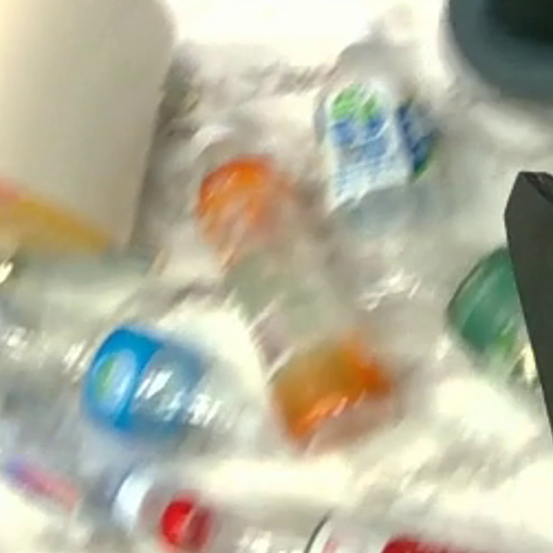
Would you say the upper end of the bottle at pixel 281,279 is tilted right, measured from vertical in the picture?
no

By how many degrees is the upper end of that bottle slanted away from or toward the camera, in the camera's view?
away from the camera by 29 degrees

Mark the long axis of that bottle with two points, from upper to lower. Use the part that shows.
216,129 and 351,438

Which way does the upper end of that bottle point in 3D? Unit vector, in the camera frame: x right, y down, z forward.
x=-0.35, y=-0.80, z=0.48

